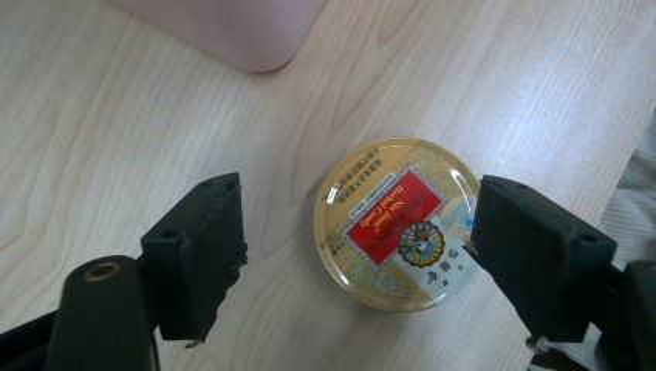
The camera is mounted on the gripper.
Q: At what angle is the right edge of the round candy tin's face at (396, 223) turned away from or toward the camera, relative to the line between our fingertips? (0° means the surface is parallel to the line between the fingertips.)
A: toward the camera by 4°
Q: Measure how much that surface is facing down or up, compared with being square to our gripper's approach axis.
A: up by 23°
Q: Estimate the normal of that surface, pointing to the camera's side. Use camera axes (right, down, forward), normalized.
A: (-0.07, -0.10, -0.99)
